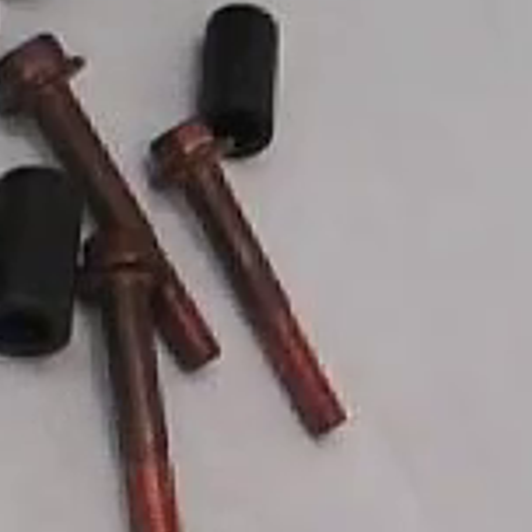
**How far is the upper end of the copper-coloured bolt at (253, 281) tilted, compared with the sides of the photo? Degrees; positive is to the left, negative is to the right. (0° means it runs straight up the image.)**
27

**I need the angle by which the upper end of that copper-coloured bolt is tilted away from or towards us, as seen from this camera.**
2 deg away from us

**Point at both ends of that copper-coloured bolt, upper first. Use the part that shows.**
(174, 127) and (331, 431)

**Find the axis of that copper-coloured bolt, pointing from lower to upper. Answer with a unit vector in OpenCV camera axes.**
x=-0.46, y=-0.89, z=0.05

